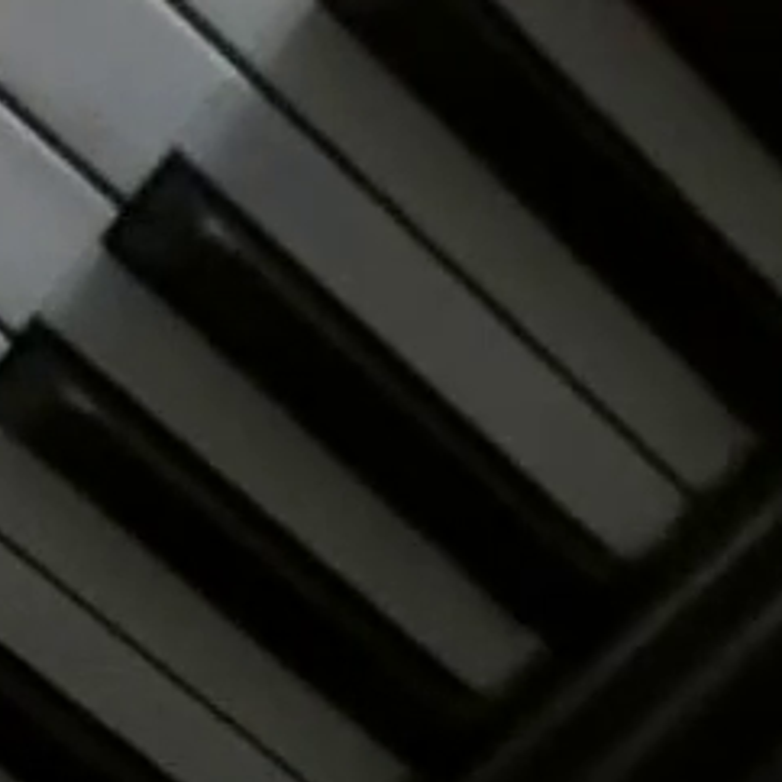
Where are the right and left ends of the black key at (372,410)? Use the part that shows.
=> (606,621) and (135,197)
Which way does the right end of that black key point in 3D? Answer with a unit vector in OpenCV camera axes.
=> [0.69, 0.62, 0.36]
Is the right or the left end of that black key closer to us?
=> Left.
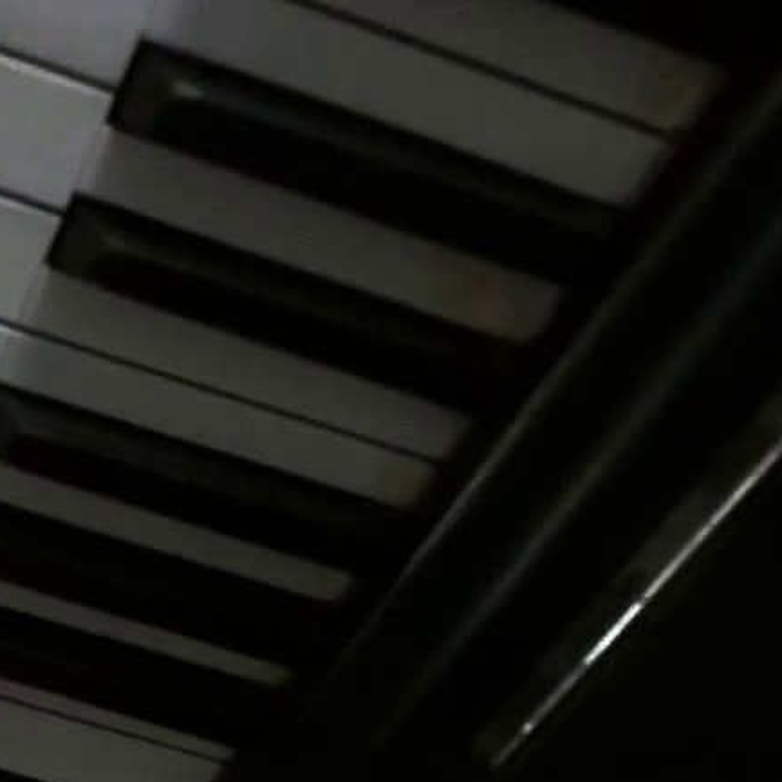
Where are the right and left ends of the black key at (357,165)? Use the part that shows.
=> (609,259) and (124,78)
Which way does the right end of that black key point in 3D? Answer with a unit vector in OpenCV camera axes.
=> [0.82, 0.33, 0.47]
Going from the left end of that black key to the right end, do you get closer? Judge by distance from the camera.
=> No.
